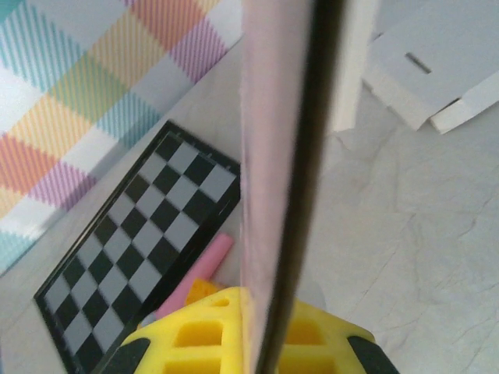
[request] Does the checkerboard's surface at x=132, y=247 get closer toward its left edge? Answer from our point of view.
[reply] Nope.
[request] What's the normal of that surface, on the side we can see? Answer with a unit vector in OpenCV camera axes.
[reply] [-0.40, -0.37, -0.84]
